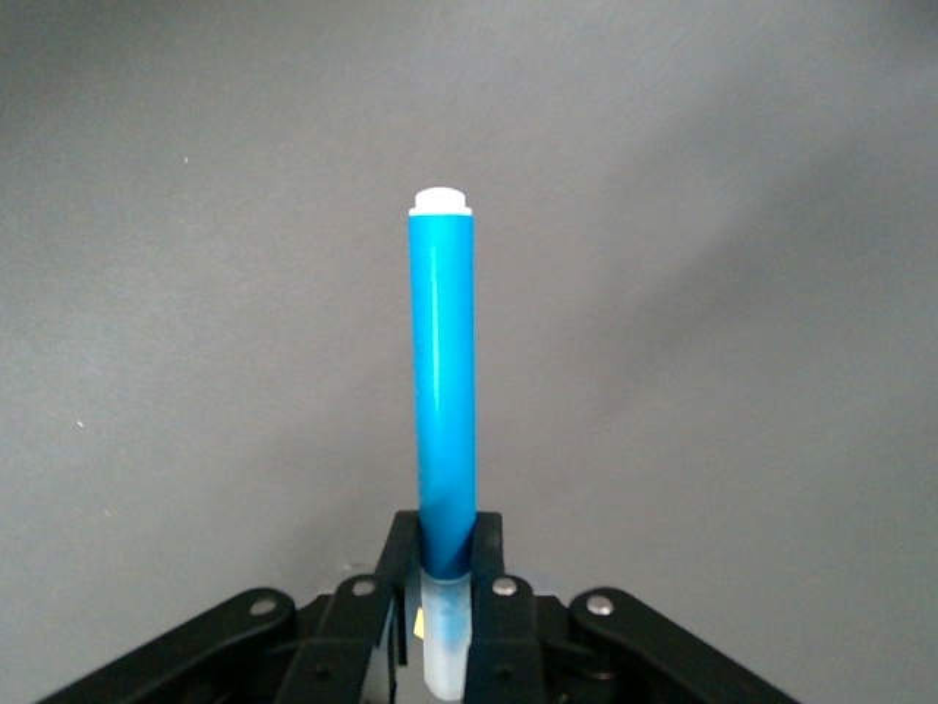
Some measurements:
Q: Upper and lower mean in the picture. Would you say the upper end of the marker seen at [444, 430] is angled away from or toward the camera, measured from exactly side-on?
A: toward
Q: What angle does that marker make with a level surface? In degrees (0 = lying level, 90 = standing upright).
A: 0 degrees
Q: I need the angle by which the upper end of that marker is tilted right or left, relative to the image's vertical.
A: 1 degree left
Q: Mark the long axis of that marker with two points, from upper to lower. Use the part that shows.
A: [442, 188] and [447, 700]
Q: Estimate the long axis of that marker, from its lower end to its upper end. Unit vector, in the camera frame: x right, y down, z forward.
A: x=0.00, y=-0.98, z=-0.21
